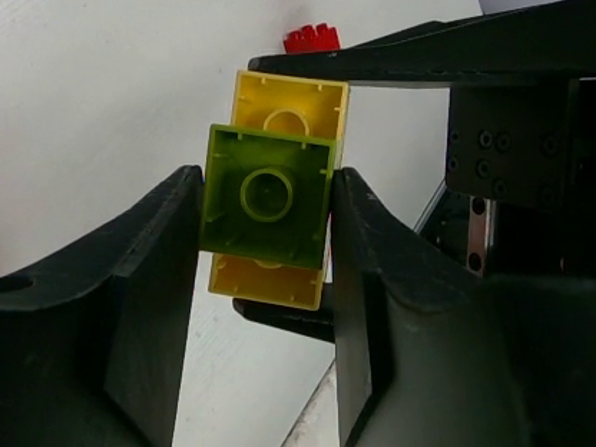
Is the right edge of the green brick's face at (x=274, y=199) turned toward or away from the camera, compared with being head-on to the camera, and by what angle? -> Toward by 4°.
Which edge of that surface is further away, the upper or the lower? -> Lower.
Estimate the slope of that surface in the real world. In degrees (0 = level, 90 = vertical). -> 49°.
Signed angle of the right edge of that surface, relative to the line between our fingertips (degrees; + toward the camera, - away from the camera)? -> 3
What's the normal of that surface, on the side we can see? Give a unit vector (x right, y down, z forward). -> x=-0.03, y=0.21, z=-0.98
